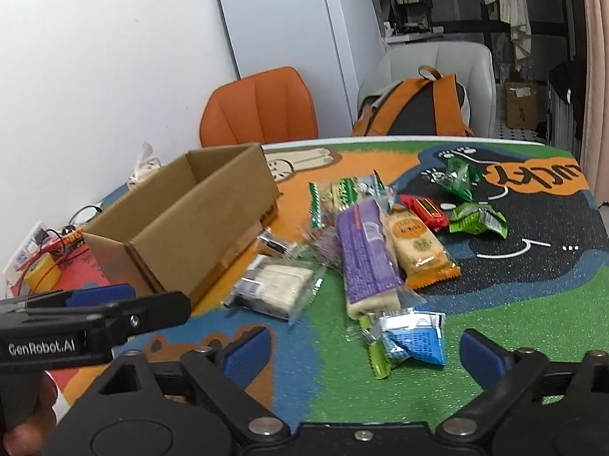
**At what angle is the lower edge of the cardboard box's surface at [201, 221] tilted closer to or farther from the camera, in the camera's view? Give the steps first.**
Normal (right, down, forward): (0.81, 0.02, -0.59)
Result: 0°.

